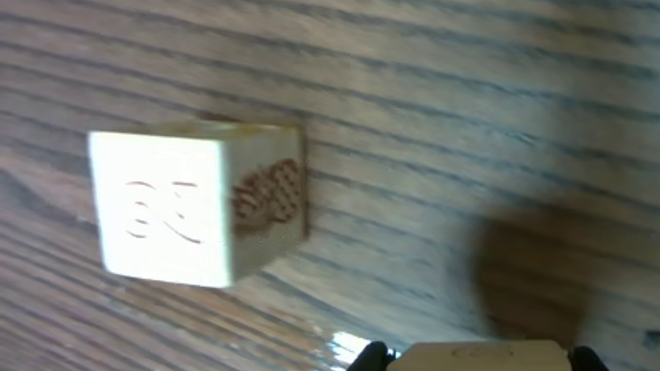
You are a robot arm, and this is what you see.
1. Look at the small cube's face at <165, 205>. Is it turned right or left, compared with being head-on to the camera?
left
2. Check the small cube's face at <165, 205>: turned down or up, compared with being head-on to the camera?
down
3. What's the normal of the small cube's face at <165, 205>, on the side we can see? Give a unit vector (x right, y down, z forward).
(-0.42, 0.18, -0.89)
